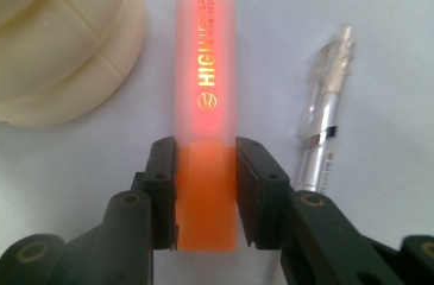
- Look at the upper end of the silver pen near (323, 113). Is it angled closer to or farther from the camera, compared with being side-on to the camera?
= farther from the camera
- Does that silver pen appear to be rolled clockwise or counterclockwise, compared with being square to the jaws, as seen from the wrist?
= clockwise
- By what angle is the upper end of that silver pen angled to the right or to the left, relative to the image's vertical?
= to the right by 11 deg
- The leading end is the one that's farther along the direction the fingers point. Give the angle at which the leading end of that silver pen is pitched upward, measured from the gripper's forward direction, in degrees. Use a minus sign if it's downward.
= 63
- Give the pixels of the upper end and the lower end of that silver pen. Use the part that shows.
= (339, 26) and (308, 192)
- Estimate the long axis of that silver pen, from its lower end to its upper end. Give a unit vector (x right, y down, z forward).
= (0.24, -0.95, 0.18)
